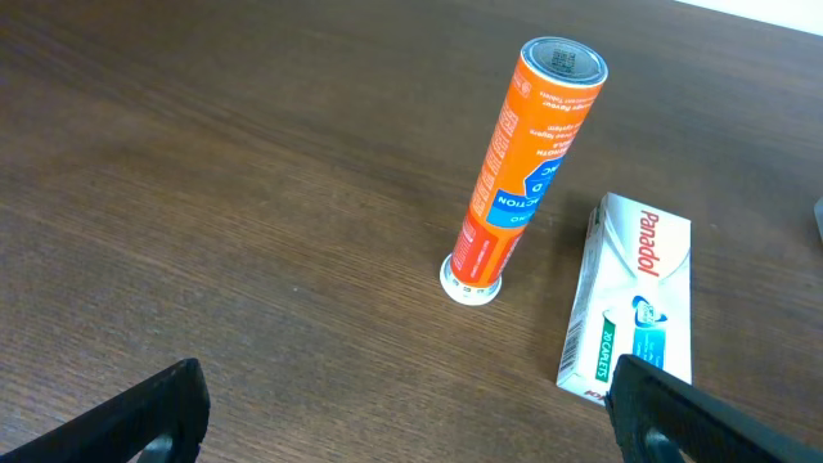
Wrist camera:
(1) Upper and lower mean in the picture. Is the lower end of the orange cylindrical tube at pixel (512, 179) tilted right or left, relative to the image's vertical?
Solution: left
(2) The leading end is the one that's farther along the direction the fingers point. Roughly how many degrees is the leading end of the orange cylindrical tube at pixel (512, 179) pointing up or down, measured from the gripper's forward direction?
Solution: down by 61°
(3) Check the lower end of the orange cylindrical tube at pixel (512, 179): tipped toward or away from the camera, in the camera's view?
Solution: away from the camera
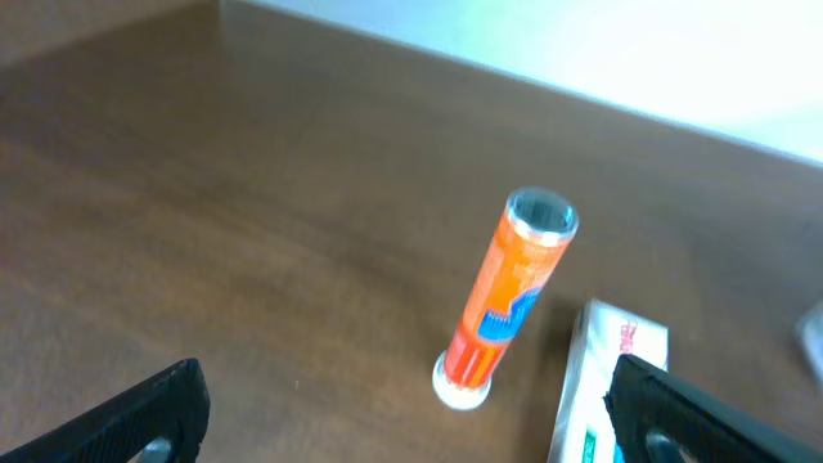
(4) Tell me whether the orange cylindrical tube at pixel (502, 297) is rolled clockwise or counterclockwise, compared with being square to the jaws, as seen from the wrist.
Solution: clockwise
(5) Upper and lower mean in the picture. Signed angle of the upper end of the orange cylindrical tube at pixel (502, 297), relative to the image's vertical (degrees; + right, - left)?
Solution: 26
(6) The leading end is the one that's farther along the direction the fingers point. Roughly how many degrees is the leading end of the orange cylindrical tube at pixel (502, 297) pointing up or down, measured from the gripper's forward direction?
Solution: down by 72°
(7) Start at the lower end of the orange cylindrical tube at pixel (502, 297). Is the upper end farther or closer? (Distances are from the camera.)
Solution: closer
